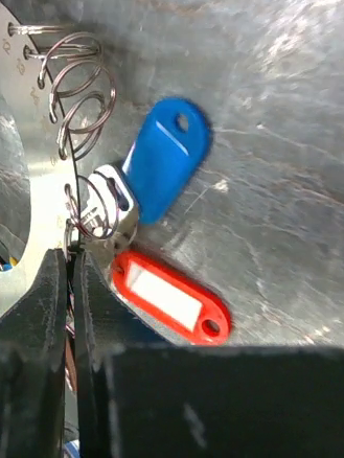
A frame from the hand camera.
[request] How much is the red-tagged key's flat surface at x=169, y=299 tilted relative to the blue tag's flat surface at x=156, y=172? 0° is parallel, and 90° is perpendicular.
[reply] 3 deg.
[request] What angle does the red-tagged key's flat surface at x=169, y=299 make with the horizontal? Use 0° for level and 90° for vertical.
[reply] 2 deg.
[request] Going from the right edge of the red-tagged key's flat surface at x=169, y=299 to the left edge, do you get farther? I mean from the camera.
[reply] Yes.
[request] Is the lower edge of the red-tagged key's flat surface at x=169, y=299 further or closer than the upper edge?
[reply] Further.
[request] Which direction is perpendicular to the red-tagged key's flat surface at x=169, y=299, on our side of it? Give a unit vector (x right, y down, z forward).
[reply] x=-0.54, y=0.39, z=-0.75
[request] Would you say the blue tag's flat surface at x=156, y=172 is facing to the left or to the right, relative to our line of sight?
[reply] Left.
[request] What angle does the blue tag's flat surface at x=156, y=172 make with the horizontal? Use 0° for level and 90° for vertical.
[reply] 1 deg.
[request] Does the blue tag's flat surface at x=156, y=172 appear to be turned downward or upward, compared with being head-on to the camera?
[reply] Down.
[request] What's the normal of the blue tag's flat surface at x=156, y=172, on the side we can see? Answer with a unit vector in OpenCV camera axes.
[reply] x=-0.57, y=0.40, z=-0.71
